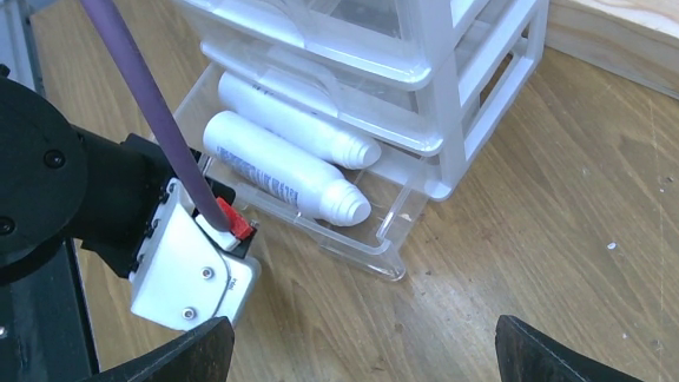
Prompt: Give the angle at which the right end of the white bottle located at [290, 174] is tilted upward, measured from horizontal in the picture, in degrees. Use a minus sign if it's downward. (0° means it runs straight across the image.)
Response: -30

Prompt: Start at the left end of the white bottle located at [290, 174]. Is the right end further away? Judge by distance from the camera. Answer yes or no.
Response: no

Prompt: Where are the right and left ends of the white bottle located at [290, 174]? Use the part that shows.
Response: [366, 218] and [207, 125]

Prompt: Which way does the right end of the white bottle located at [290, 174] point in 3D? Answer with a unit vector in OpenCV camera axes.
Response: [0.77, 0.44, -0.46]

